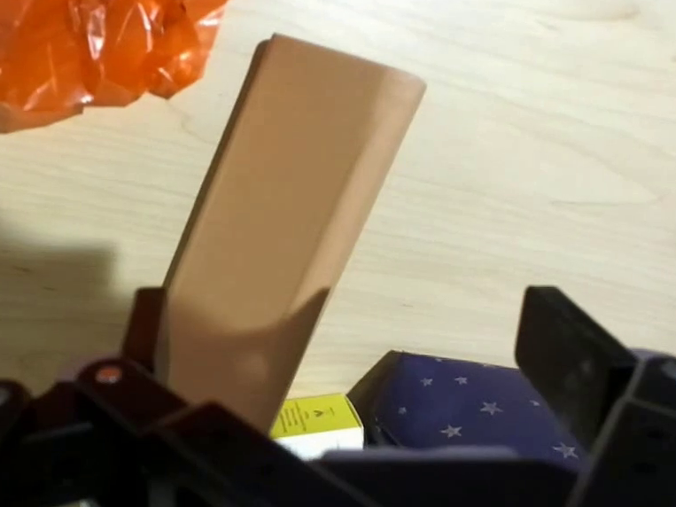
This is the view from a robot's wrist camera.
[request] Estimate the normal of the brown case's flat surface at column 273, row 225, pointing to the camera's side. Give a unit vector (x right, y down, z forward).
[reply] [-0.53, -0.08, -0.84]
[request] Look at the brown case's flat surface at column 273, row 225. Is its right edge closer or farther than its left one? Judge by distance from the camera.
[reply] Closer
